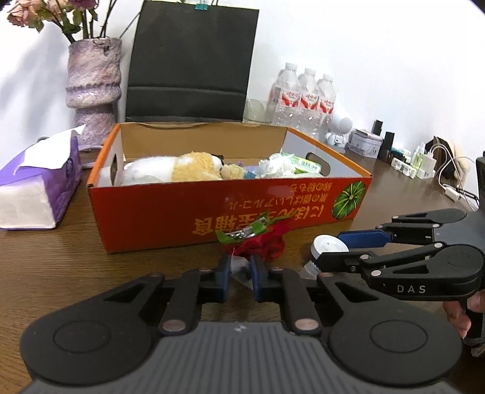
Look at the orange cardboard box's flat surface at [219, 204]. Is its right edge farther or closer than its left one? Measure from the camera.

Farther

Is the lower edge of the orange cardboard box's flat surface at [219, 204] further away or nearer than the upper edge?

Further away

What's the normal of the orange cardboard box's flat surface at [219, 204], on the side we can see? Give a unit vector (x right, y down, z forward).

[0.37, 0.55, -0.75]

